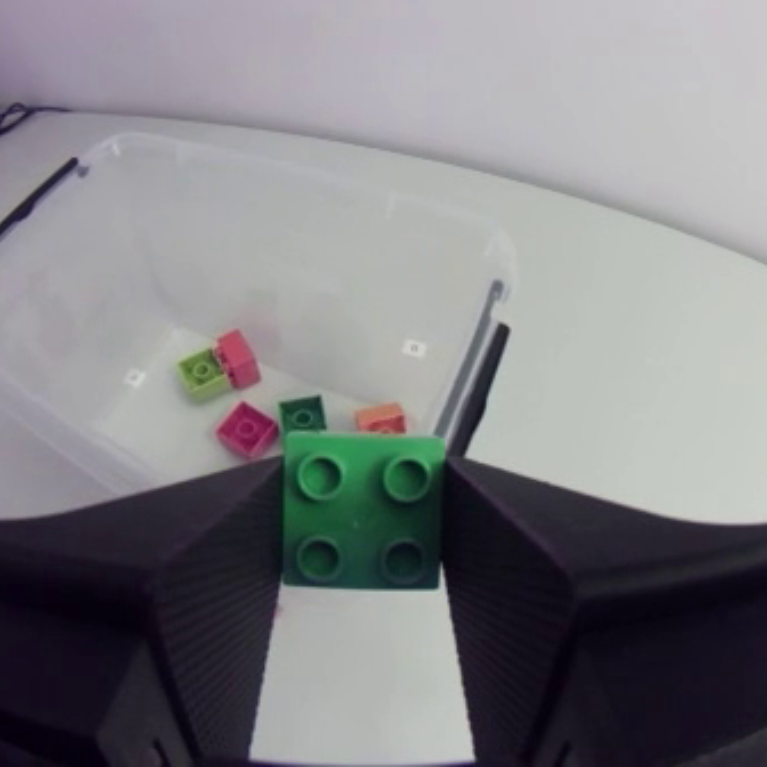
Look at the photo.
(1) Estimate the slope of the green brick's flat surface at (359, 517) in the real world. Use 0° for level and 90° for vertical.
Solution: 32°
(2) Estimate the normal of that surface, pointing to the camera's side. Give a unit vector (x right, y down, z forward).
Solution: [0.04, 0.01, -1.00]
